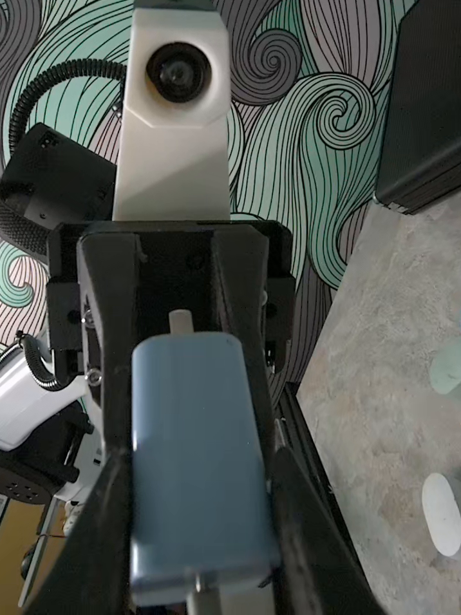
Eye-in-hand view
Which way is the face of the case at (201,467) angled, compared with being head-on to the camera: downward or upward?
up

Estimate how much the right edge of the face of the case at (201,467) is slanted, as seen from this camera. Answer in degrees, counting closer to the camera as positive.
-5

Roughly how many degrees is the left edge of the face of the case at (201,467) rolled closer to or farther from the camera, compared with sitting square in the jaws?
closer by 4°

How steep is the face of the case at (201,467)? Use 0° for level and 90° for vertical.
78°

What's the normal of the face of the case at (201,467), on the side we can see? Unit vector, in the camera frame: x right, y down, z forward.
(0.13, -0.53, -0.84)

